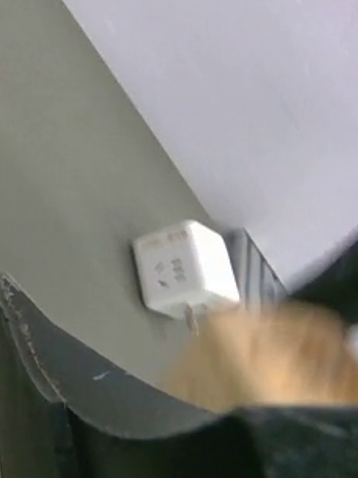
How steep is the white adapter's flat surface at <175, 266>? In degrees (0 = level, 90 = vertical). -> 88 degrees
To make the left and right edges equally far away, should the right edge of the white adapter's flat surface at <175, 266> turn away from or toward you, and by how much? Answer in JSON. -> {"turn": "away", "degrees": 24}
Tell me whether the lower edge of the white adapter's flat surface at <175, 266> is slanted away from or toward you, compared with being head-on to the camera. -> toward
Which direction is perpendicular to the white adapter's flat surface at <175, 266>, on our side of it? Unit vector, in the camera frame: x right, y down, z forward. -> x=-0.41, y=-0.19, z=-0.89
